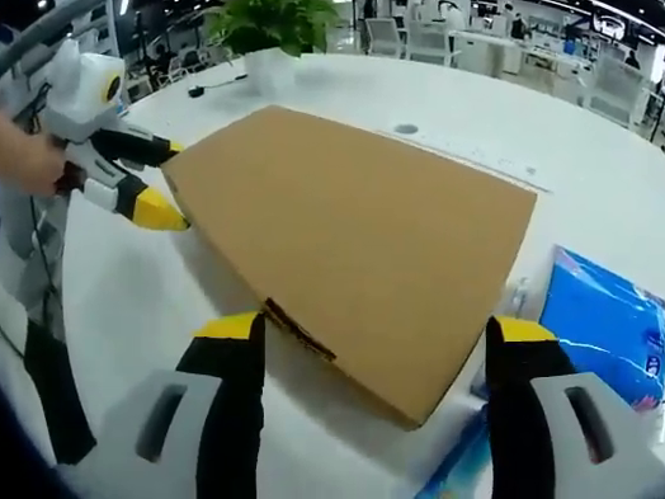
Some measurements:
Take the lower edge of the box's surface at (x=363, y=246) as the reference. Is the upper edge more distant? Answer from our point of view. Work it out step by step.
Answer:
Normal (right, down, forward): x=-0.13, y=-0.62, z=-0.77
Result: yes
